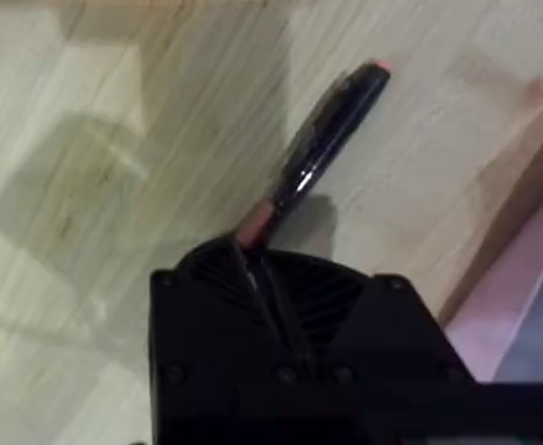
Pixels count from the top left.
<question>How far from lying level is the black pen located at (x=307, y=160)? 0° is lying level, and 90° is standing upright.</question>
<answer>1°.</answer>
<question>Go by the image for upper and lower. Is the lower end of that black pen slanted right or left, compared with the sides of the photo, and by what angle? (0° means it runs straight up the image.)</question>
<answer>Left by 35°.</answer>
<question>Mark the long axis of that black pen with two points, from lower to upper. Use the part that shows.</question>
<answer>(x=246, y=248) and (x=378, y=58)</answer>
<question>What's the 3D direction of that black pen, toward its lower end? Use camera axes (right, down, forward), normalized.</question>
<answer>(-0.55, 0.82, 0.14)</answer>
